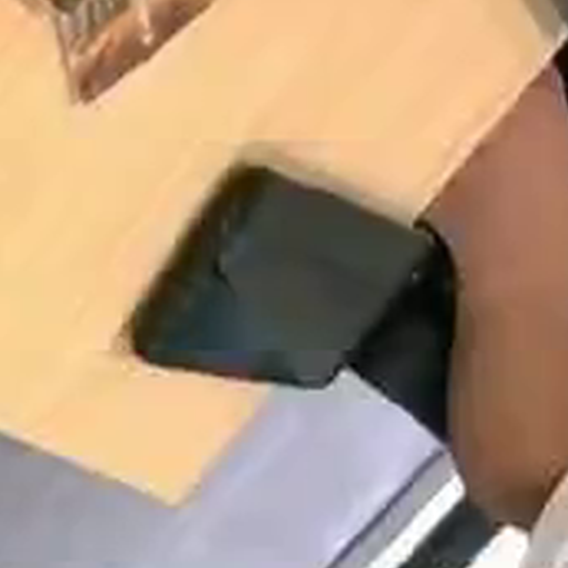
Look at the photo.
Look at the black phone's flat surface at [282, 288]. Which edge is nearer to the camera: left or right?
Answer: Left.
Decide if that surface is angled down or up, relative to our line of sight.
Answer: Down.
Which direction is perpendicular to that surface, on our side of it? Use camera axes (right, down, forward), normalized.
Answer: [0.76, 0.52, -0.40]
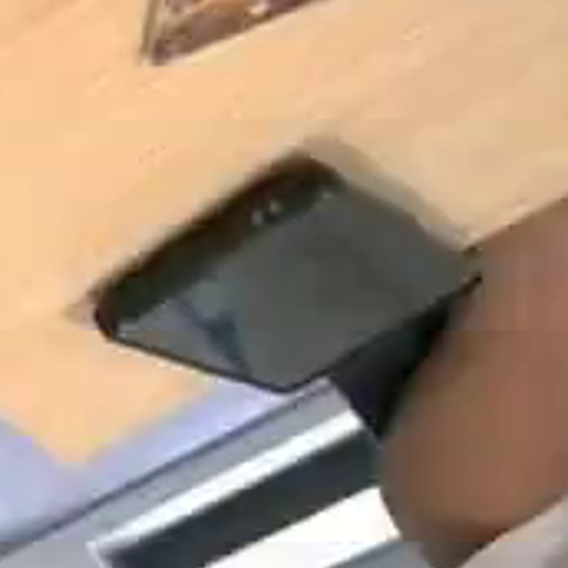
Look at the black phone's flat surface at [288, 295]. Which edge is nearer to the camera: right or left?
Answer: Left.
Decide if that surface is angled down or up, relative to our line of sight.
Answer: Down.
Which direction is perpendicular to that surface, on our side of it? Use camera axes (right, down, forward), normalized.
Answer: [0.58, 0.76, -0.31]
